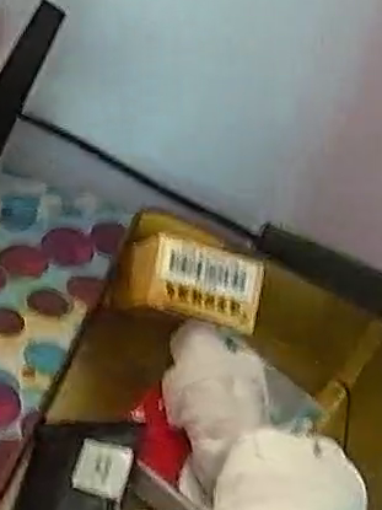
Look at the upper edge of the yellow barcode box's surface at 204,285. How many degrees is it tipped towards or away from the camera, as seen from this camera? 8 degrees away from the camera.
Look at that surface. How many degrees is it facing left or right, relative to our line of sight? 20 degrees right.
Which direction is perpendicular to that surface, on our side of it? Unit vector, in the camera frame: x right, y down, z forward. (0.32, -0.16, -0.93)
